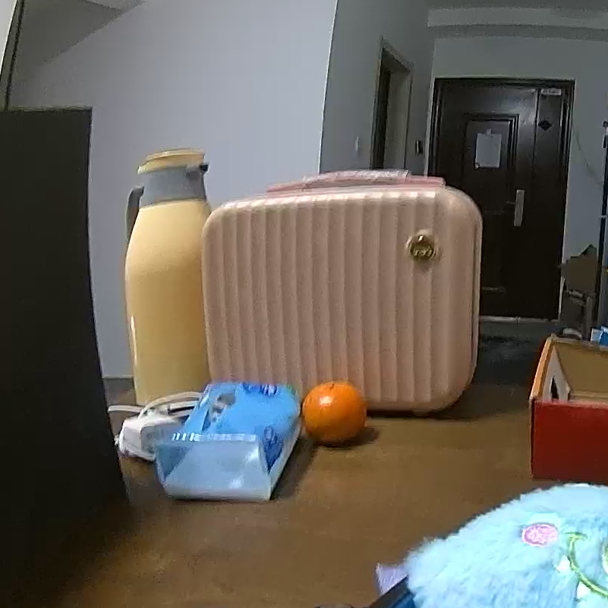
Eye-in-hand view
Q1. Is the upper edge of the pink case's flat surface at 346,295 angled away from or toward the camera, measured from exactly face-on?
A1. toward the camera

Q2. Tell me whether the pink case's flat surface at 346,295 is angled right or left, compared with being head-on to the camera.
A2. left

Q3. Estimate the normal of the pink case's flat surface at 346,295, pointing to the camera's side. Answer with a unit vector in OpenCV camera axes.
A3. x=-0.37, y=0.16, z=-0.92

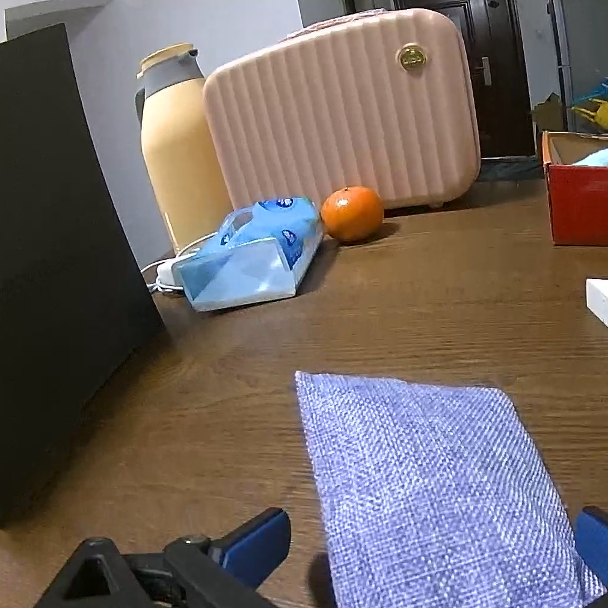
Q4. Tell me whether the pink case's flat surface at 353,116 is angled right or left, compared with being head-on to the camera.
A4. left

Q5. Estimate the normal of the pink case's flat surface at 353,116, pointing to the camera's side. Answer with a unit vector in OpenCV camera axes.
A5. x=-0.35, y=0.49, z=-0.80

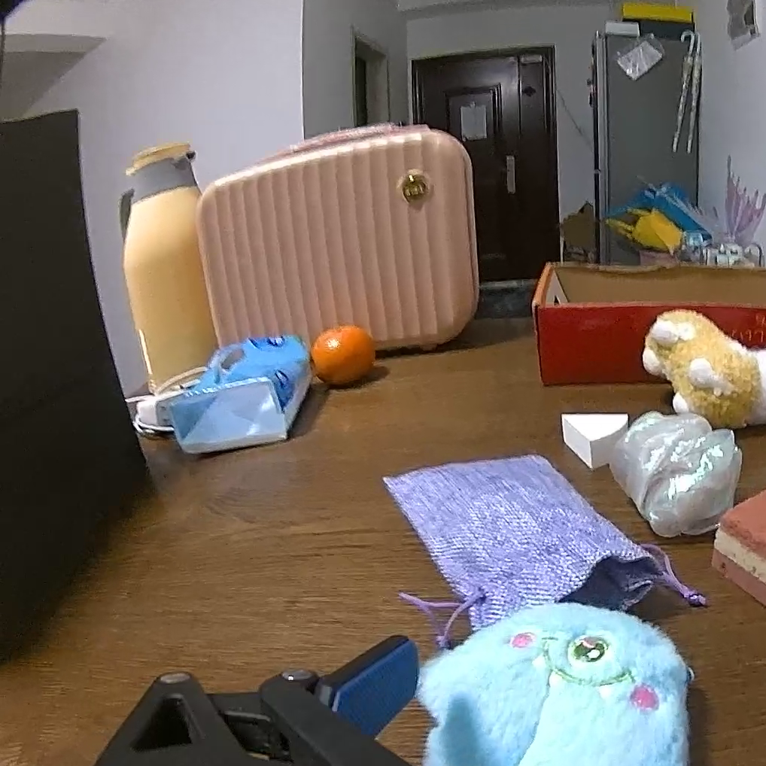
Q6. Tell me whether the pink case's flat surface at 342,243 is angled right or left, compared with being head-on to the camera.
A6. left

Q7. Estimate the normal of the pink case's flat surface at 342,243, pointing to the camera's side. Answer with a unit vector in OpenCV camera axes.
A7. x=-0.21, y=0.35, z=-0.91

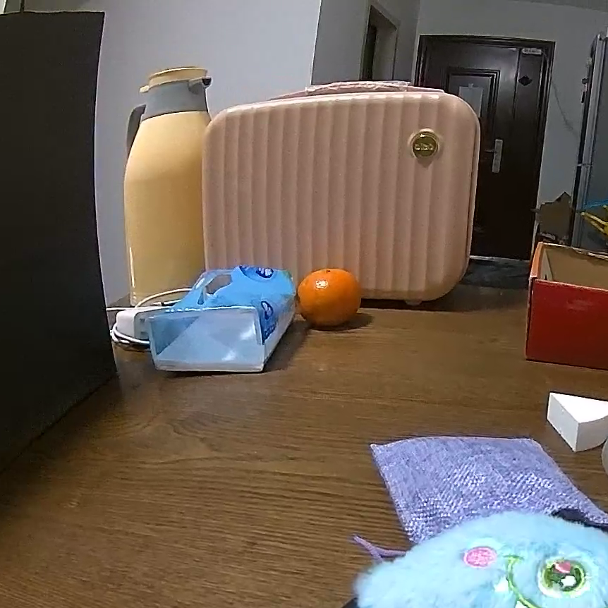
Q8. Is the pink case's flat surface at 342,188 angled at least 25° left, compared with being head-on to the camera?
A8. nope

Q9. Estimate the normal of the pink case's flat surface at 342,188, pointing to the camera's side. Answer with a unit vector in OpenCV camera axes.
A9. x=-0.34, y=0.26, z=-0.90

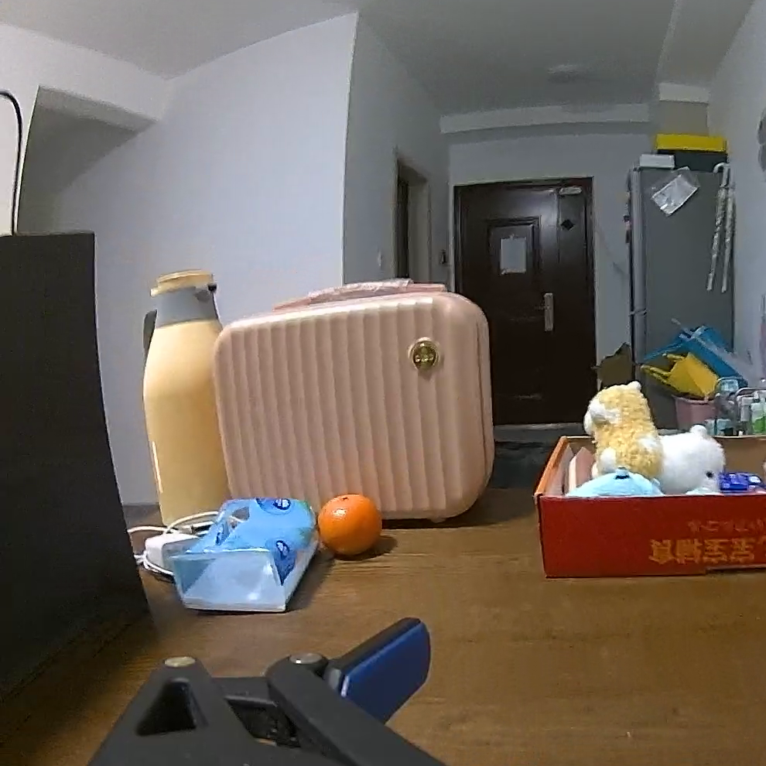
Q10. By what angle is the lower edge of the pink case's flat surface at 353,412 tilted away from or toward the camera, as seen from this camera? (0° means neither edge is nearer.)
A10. away from the camera by 10°

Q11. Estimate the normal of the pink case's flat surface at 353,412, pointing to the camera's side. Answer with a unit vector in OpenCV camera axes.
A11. x=-0.30, y=0.11, z=-0.95

